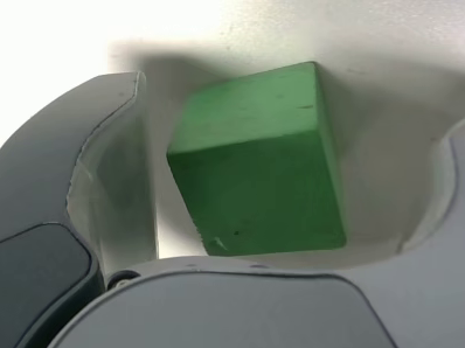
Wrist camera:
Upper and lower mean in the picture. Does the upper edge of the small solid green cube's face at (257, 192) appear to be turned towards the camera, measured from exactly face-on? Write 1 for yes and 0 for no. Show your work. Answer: Normal (right, down, forward): (-0.08, 0.57, -0.82)
Result: 1
